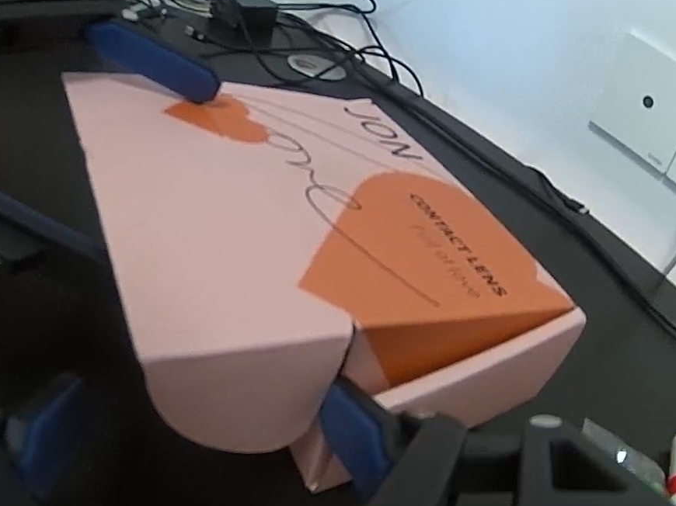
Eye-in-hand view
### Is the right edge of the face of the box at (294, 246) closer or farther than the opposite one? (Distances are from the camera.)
farther

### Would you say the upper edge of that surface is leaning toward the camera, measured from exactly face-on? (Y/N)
N

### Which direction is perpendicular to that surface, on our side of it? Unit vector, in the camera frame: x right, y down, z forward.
[0.35, -0.77, -0.53]

